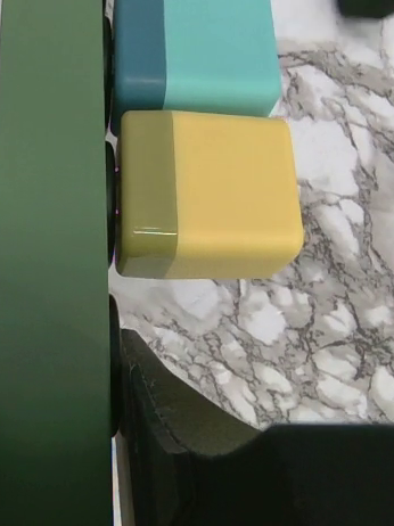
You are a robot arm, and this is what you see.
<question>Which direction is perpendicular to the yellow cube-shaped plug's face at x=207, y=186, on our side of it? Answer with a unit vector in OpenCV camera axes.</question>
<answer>x=0.29, y=-0.27, z=-0.92</answer>
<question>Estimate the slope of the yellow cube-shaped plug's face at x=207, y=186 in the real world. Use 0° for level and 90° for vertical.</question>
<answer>14 deg</answer>
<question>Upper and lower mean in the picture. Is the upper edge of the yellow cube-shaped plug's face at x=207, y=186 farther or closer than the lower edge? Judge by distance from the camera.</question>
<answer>Farther</answer>
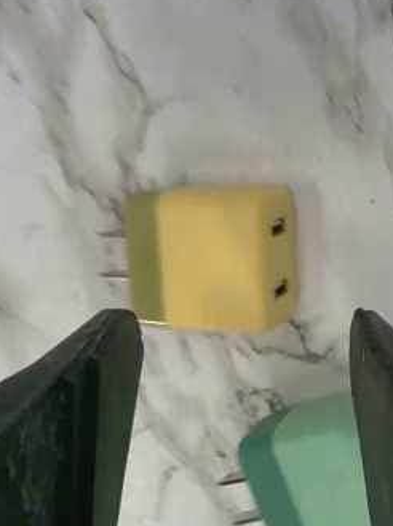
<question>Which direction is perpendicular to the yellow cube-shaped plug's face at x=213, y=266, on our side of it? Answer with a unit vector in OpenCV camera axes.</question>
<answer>x=-0.39, y=0.17, z=-0.91</answer>
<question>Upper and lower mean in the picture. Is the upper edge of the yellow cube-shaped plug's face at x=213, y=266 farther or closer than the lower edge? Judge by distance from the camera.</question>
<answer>Closer</answer>
